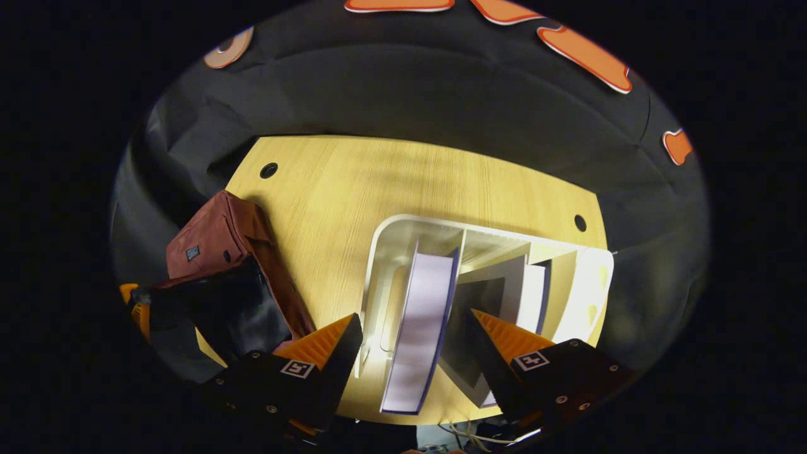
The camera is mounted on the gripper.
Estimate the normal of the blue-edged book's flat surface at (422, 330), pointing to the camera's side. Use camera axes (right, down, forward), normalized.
x=0.05, y=-0.34, z=-0.94
